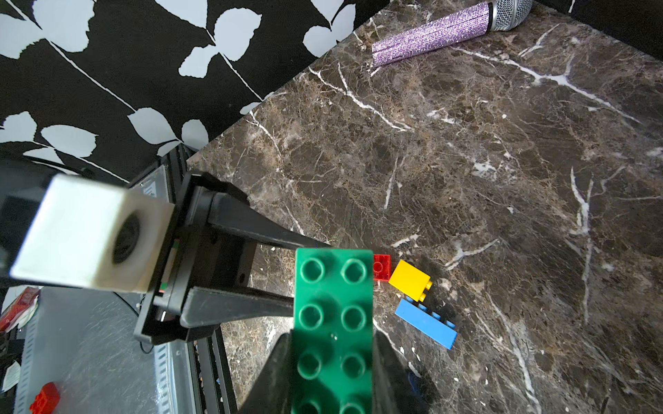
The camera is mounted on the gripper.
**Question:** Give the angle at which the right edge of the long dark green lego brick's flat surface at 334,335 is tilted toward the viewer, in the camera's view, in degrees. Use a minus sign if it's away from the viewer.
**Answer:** -2

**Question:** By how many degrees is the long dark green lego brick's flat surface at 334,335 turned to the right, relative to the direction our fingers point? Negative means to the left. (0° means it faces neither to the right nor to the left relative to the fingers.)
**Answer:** 1

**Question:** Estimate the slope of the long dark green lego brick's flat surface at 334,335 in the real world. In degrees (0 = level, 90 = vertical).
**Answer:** 21°.

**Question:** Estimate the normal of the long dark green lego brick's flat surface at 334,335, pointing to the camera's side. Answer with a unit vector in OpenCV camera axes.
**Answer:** (0.03, -0.28, -0.96)

